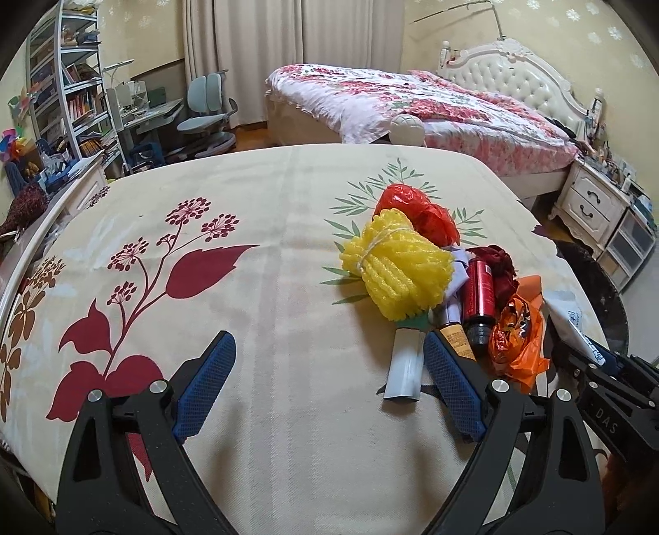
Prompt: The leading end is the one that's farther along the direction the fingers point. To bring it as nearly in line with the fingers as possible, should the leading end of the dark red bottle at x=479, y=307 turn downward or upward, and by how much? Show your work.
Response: Ends: upper x=477, y=258; lower x=476, y=357
Axis, lower to upper (right, down, forward): x=0.32, y=-0.77, z=0.56
Fingers: x=-0.01, y=-0.27, z=0.96
Result: turn it 39 degrees downward

